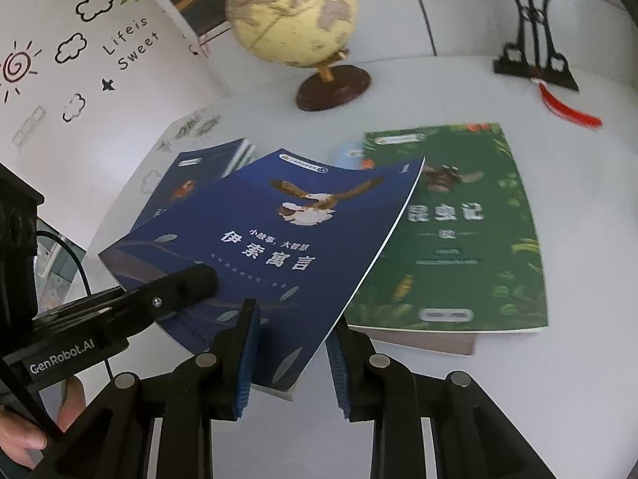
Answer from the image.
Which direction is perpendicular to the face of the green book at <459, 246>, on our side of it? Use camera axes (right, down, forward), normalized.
(-0.38, -0.50, -0.78)

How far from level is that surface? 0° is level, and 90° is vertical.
1°

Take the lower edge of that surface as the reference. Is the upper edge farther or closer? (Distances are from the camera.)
Farther

